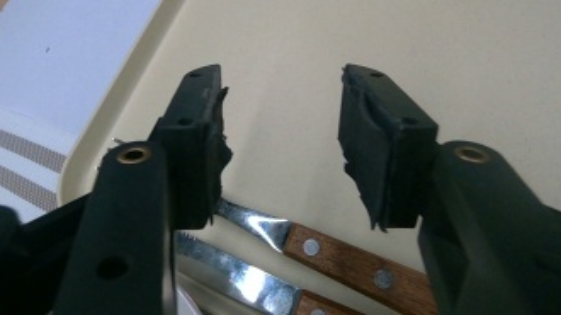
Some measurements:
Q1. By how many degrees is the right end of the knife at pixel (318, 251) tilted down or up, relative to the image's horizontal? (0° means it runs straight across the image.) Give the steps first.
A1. Ends: right (438, 304); left (216, 206)
Result: down by 24°

